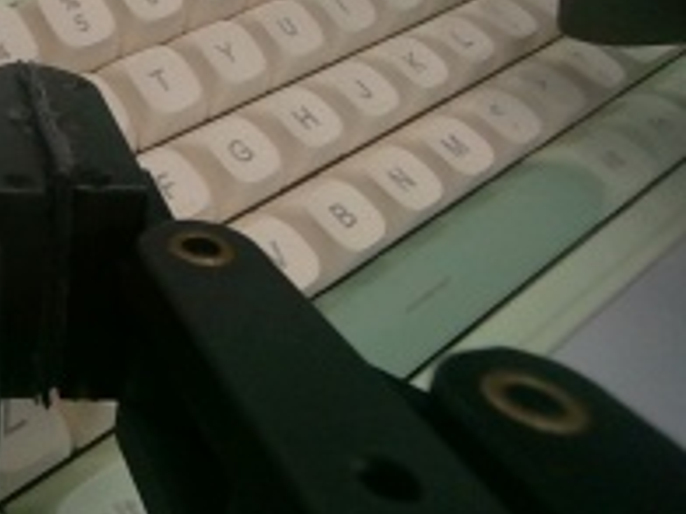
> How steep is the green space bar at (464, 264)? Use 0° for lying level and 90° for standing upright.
0°.
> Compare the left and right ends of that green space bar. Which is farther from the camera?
Right.
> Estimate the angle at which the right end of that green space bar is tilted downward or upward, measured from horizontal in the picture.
36° up.
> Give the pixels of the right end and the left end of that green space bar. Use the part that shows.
(590, 172) and (352, 346)
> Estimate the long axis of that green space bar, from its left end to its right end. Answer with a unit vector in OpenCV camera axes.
x=0.57, y=-0.42, z=0.70
